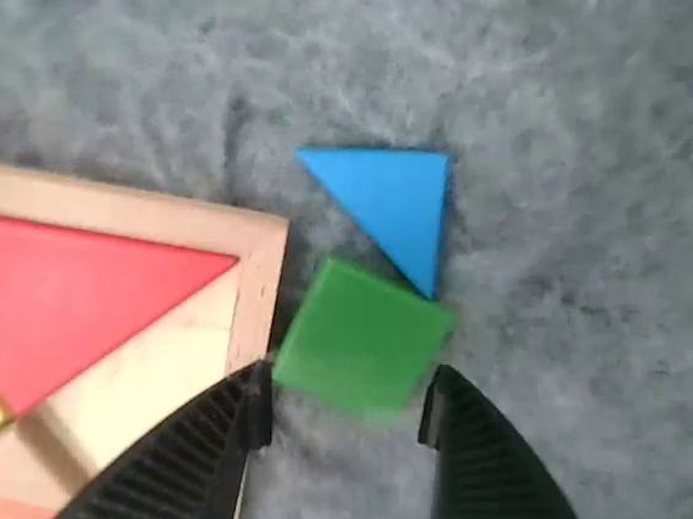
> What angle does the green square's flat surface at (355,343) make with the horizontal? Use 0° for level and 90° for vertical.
1°
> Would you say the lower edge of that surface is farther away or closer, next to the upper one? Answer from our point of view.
Farther away
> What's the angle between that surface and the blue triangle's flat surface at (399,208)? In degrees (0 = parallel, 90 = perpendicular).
2°
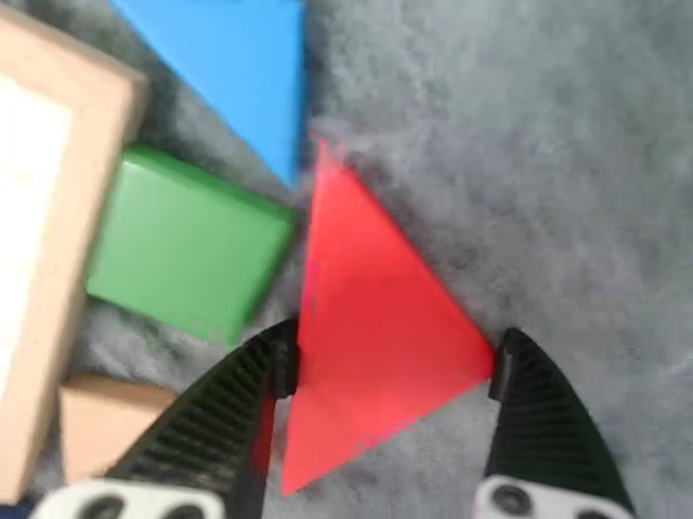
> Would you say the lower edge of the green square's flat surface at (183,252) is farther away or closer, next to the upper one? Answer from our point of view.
Farther away
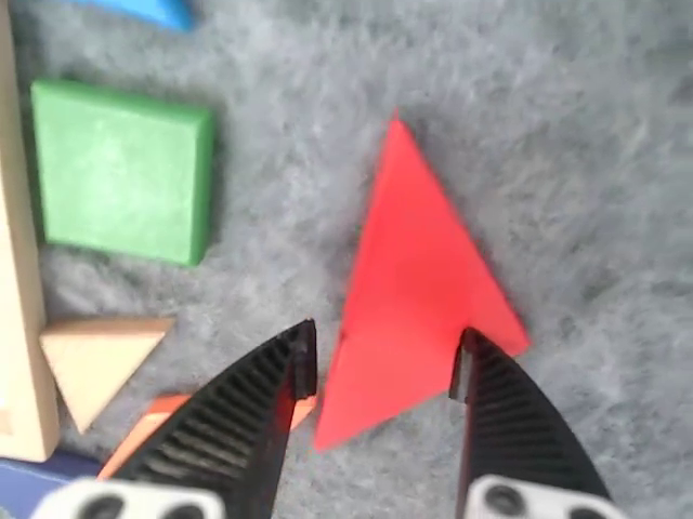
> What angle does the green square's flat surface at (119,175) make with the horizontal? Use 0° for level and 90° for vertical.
4°
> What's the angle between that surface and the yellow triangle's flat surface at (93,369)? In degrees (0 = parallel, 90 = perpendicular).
8°
